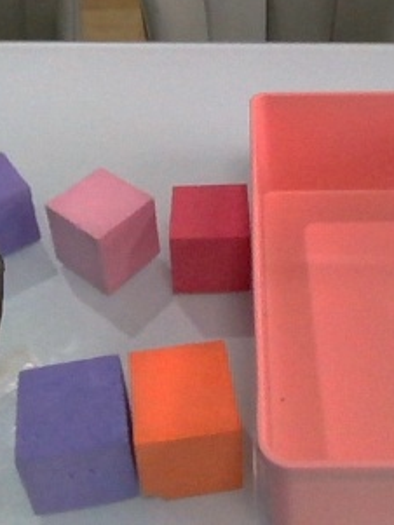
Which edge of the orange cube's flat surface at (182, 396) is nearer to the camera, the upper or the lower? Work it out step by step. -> Normal (right, down, forward): x=-0.03, y=-0.66, z=-0.75
Result: The lower edge.
